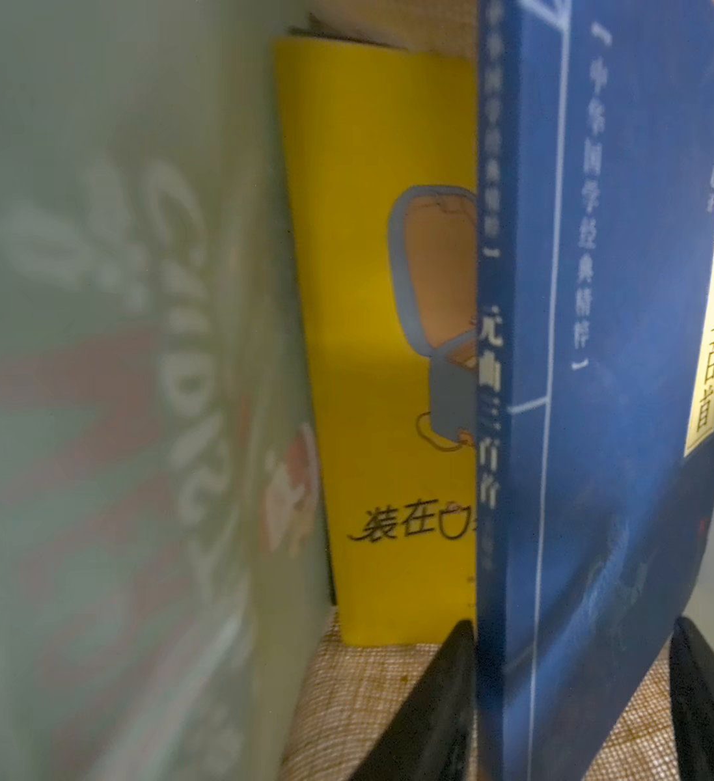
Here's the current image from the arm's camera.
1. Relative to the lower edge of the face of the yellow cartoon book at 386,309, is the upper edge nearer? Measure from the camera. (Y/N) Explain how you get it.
Normal (right, down, forward): [-0.28, 0.32, -0.90]
Result: Y
